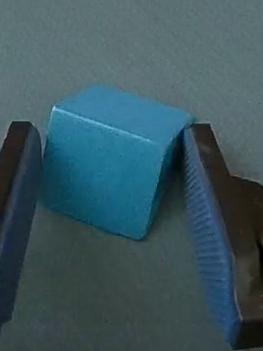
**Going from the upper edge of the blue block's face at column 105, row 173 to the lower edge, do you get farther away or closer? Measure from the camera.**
farther away

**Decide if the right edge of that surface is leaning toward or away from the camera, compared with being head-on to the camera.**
toward

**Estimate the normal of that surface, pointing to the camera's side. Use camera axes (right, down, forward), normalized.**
x=-0.27, y=0.37, z=-0.89

